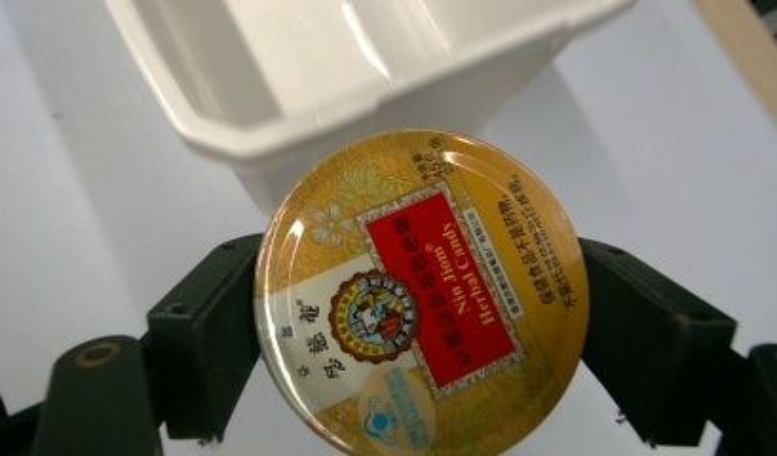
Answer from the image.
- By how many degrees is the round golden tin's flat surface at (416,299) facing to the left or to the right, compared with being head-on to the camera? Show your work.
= Normal (right, down, forward): (0.11, -0.13, -0.99)
Result: 10 degrees right
